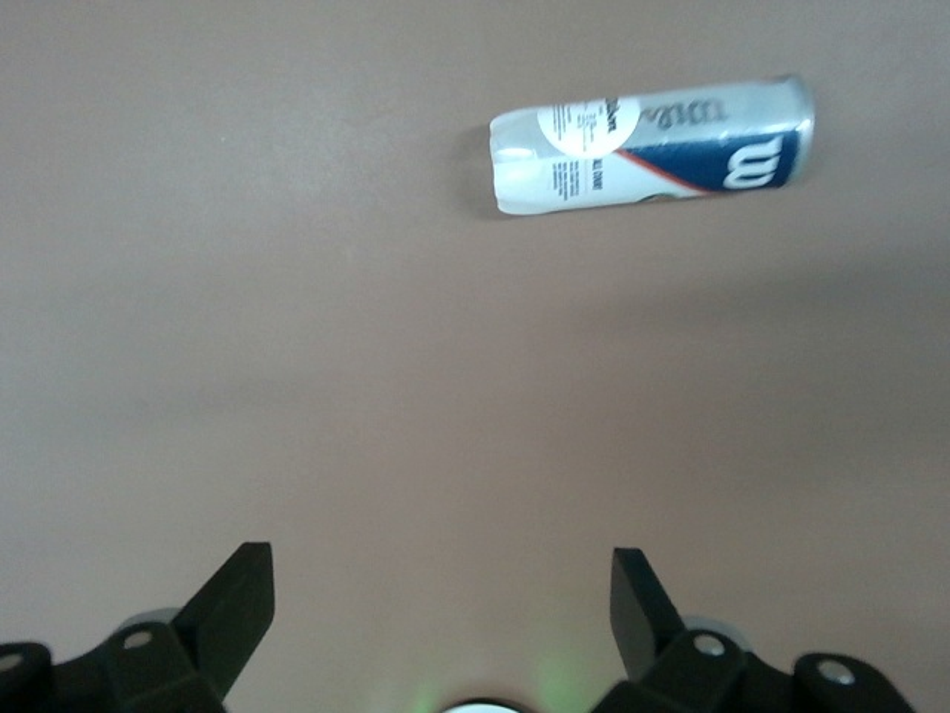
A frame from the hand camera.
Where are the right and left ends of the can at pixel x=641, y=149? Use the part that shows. x=813, y=125 and x=492, y=169
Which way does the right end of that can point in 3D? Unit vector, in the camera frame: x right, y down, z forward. x=0.99, y=-0.10, z=-0.12
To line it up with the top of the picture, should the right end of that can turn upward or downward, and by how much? Turn it 8 degrees down
